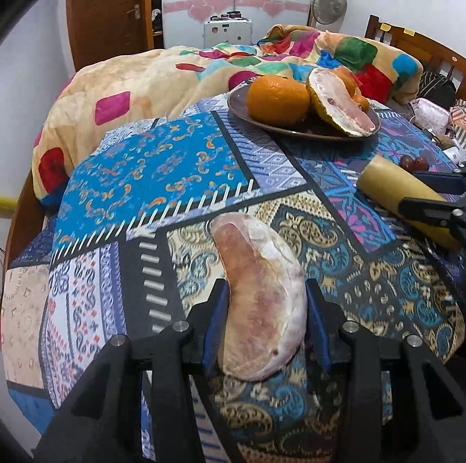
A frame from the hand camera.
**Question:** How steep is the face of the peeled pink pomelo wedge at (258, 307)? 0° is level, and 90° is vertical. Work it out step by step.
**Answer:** Normal (right, down, forward): x=-0.42, y=-0.42, z=-0.81
Up: x=-0.09, y=-0.57, z=-0.82
Result: 21°.

